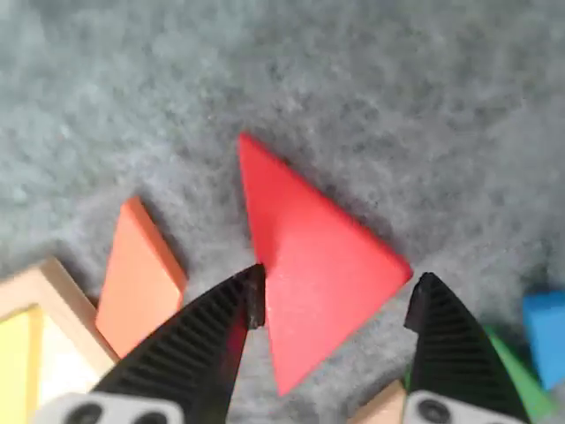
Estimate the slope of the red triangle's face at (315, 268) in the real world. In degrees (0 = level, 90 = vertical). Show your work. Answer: Normal (right, down, forward): [-0.22, 0.31, -0.92]
Up: [-0.10, 0.37, -0.92]
Result: 8°
